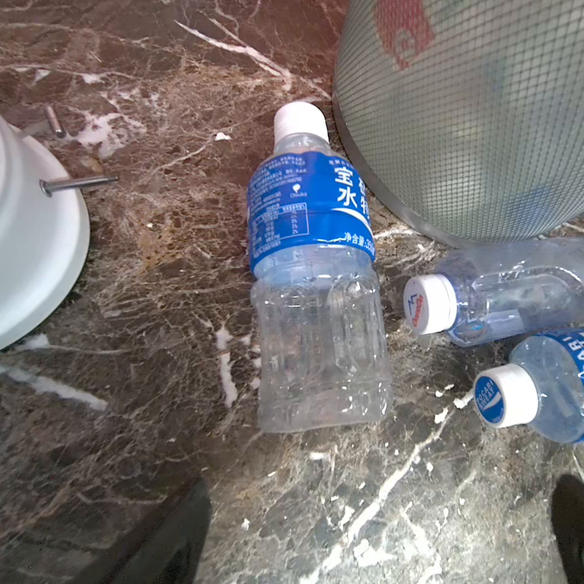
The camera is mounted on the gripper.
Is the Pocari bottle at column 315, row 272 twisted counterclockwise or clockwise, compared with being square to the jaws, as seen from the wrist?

CCW

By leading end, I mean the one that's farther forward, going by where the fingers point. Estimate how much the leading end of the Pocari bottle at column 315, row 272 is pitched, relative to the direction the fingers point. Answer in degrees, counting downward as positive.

-51

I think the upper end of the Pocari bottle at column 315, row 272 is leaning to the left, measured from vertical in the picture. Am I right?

Yep

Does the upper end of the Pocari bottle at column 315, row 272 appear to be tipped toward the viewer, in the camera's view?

Nope

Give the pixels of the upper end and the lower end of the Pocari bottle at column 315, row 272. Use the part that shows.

column 288, row 102 and column 340, row 430

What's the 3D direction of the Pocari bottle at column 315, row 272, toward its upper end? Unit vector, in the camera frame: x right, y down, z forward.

x=-0.14, y=-0.96, z=0.25

